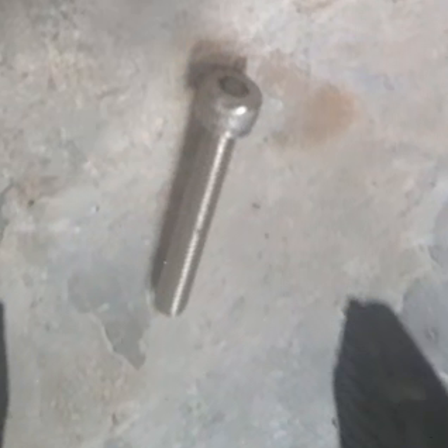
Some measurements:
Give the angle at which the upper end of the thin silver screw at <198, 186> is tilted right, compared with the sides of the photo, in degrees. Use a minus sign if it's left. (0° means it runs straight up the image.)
16
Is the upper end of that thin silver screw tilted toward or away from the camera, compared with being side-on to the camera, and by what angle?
toward the camera by 40 deg
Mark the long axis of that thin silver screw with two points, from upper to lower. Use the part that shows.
<232, 69> and <161, 312>
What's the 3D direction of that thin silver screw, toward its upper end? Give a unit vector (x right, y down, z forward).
x=0.26, y=-0.71, z=-0.65
